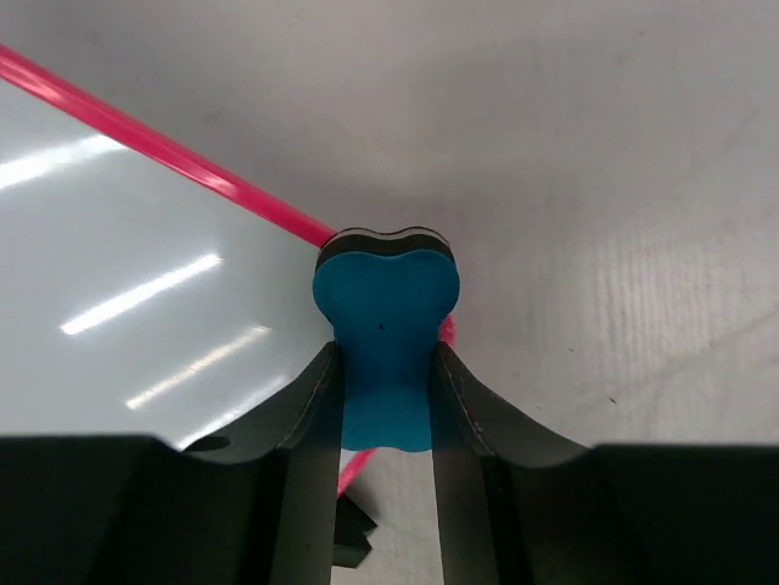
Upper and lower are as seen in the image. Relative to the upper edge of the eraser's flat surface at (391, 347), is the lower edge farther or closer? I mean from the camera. Farther
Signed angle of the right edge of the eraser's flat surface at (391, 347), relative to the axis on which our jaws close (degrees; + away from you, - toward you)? 1
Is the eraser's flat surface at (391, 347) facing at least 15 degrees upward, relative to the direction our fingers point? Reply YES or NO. YES
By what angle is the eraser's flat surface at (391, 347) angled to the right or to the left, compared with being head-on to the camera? To the right by 1 degree
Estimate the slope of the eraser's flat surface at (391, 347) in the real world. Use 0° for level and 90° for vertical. 22 degrees
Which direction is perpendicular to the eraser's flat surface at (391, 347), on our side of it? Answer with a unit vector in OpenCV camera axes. (0.01, 0.32, -0.95)
